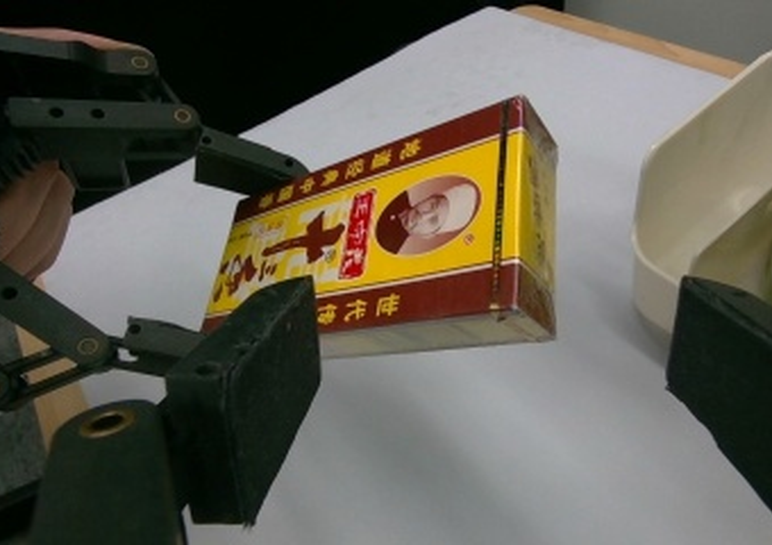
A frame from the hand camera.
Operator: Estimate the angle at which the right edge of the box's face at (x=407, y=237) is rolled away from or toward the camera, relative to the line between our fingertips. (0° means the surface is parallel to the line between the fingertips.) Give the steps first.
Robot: Normal (right, down, forward): (-0.64, -0.36, -0.68)
Line between the fingertips: (0.99, 0.01, -0.13)
Result: 33° toward
